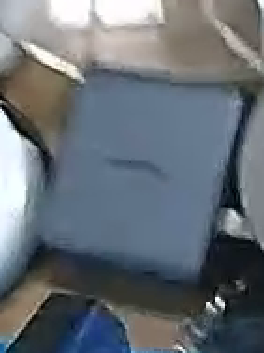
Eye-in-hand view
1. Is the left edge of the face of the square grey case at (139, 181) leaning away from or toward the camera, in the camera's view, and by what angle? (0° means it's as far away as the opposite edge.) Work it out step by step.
Normal (right, down, forward): [-0.37, -0.23, -0.90]
Result: 22° away from the camera.
